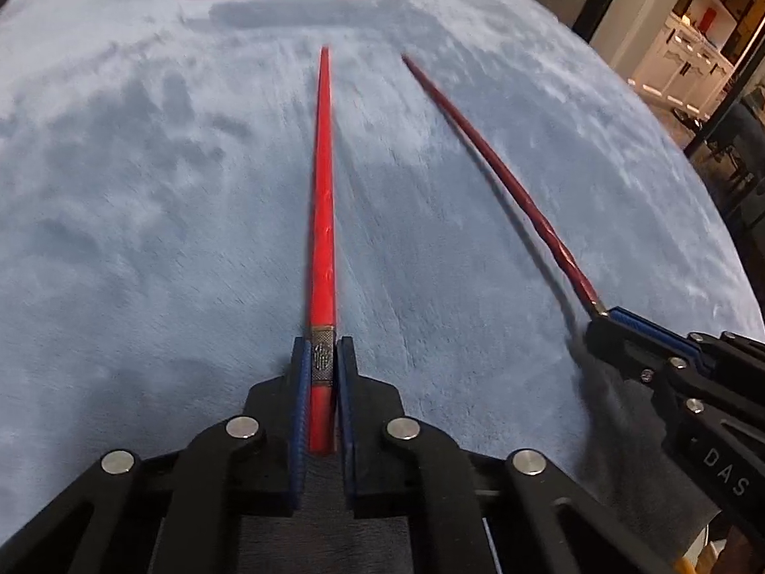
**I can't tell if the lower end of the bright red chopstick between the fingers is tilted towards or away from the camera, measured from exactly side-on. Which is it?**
towards

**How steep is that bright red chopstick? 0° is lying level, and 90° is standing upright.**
4 deg

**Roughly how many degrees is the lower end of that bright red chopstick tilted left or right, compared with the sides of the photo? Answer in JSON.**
{"direction": "none", "degrees": 0}

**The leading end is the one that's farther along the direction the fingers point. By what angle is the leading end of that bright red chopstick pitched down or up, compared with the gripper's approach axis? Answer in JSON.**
{"direction": "up", "degrees": 37}

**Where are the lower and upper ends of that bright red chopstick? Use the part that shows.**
(322,454) and (323,47)

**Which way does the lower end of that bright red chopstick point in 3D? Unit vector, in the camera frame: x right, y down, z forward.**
(0.08, 0.86, -0.51)

